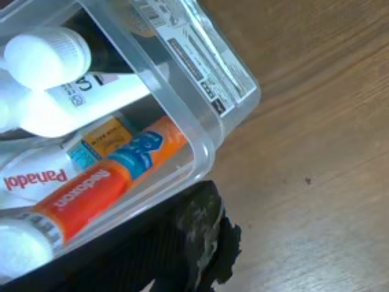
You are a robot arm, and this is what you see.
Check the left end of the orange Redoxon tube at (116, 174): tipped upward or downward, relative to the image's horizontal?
Down.
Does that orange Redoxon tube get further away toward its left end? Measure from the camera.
No.
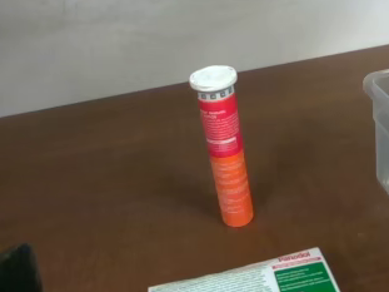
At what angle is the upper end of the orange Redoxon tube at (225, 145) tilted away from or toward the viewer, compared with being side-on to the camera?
37° toward.
